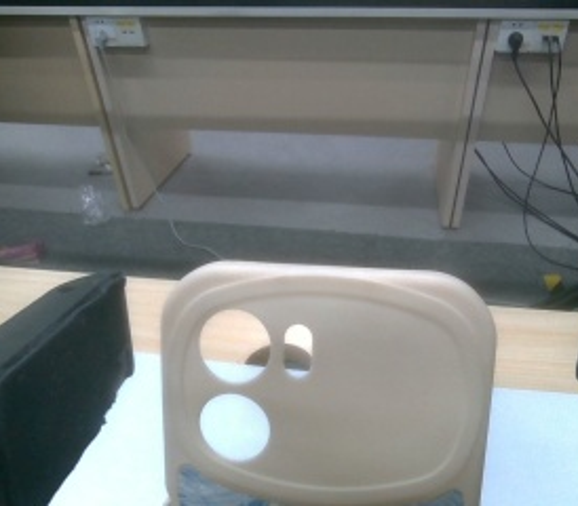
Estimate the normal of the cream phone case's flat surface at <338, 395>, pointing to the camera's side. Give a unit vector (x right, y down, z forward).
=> [-0.13, 0.13, -0.98]
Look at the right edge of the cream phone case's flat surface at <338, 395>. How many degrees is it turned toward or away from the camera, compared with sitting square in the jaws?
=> 5° toward
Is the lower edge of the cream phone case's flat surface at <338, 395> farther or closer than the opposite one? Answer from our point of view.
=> farther
